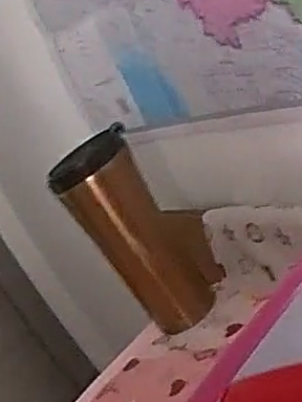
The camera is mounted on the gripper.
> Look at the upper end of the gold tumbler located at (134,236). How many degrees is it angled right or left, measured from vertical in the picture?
Left by 34°
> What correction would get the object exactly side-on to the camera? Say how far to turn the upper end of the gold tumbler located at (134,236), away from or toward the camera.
Turn it away from the camera by 21°
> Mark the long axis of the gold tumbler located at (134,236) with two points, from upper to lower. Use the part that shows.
(77,147) and (195,324)
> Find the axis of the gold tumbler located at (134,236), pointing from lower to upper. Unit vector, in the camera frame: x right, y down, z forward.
x=-0.52, y=-0.79, z=-0.33
